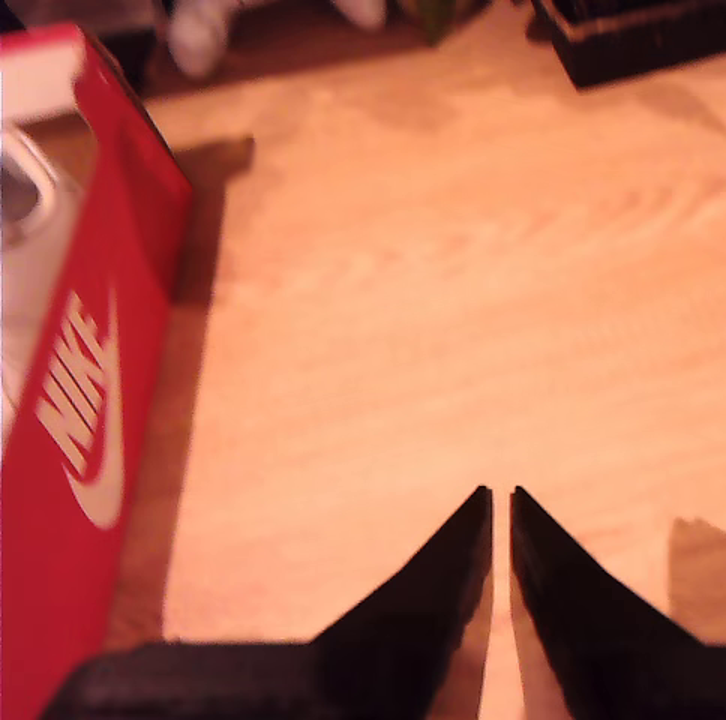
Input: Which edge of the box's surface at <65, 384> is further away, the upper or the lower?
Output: upper
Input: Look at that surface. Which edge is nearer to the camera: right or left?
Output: left
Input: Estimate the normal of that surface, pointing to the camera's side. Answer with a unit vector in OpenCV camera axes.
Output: x=0.96, y=-0.17, z=-0.20
